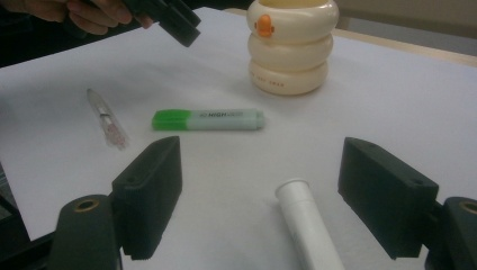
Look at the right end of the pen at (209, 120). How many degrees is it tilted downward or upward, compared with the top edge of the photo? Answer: down by 1°
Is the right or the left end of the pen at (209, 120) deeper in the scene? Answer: left
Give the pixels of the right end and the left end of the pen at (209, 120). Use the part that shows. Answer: (263, 120) and (152, 119)
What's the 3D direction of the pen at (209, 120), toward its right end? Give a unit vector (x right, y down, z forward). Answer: (0.99, 0.02, -0.11)
